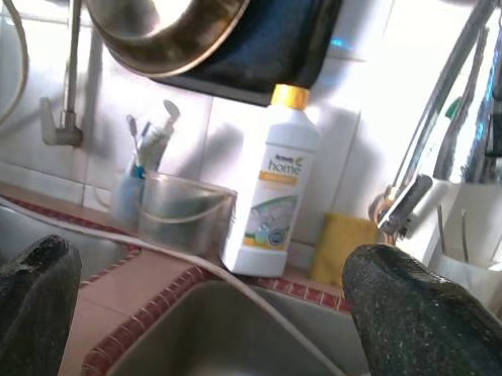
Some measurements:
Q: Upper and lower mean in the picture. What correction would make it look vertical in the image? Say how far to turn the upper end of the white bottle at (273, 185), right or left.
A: turn it 13 degrees left
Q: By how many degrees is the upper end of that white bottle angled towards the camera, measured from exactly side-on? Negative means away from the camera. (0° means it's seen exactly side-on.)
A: 6
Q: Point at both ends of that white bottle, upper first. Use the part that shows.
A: (295, 86) and (252, 277)
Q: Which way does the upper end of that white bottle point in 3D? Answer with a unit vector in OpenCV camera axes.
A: x=0.20, y=-0.97, z=-0.11
